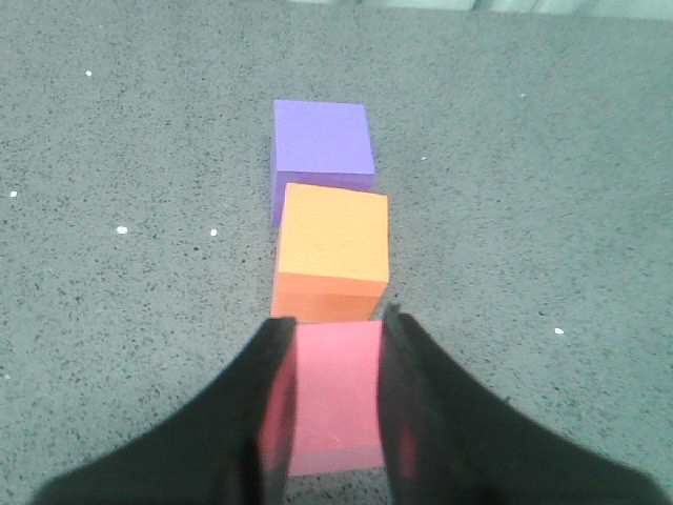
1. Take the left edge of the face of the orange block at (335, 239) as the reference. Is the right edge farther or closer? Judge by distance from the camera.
Farther.
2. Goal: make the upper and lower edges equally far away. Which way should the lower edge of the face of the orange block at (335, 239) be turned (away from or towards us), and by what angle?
Turn it 33° away from us.
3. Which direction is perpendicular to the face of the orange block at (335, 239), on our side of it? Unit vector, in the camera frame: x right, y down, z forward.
[0.15, -0.52, -0.84]
